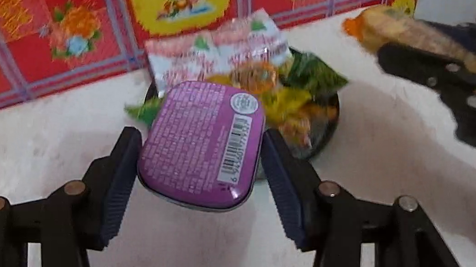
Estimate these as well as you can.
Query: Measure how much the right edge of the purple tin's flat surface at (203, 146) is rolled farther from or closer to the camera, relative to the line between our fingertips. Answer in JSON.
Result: {"direction": "closer", "degrees": 2}
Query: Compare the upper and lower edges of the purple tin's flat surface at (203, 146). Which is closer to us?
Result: the lower edge
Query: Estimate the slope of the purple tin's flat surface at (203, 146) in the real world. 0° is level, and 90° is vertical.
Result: 9°
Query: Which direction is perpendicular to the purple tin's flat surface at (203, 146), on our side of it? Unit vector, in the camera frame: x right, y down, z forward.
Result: [0.10, -0.49, -0.87]
